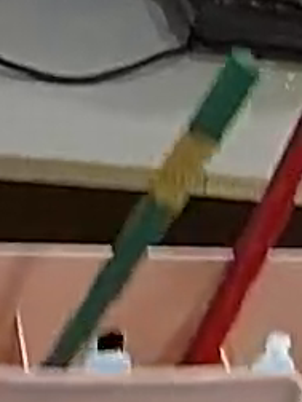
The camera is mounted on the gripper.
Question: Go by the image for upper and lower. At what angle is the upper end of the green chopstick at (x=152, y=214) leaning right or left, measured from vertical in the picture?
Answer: 33° right

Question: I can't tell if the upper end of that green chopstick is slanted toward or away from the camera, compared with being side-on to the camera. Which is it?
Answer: toward the camera

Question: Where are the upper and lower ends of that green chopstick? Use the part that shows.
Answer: (x=250, y=57) and (x=51, y=368)

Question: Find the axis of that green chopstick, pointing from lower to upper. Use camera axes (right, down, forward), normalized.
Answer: x=0.49, y=-0.76, z=-0.42

